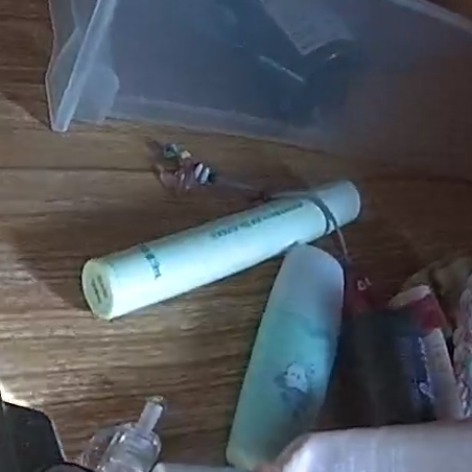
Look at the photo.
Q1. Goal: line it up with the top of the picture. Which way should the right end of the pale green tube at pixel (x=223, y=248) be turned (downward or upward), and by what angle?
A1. Turn it downward by 21°

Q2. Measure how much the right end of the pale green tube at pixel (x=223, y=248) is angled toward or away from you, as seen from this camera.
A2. Away from me by 43°

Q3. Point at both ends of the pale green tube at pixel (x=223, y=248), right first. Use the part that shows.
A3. (x=359, y=192) and (x=84, y=299)

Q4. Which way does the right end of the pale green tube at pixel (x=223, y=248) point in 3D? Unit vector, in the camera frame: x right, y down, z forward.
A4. [0.70, -0.25, 0.67]

